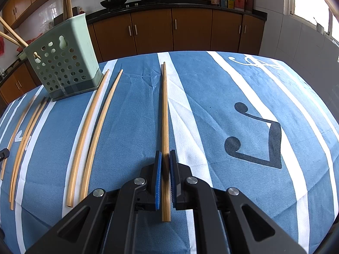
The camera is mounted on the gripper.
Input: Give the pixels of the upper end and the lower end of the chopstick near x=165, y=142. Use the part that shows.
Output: x=164, y=62 and x=166, y=221
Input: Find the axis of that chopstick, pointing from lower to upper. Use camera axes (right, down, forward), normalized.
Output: (-0.03, -0.77, 0.63)
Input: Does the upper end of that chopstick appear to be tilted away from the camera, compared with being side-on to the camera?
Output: yes
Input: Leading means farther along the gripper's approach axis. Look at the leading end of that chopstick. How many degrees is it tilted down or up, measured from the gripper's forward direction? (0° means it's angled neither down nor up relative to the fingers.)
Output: up by 34 degrees
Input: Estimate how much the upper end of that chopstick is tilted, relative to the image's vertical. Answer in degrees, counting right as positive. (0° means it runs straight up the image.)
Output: -1
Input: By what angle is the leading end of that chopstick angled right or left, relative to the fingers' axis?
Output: left by 1 degree
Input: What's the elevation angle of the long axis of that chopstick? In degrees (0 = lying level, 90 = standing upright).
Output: 1 degree
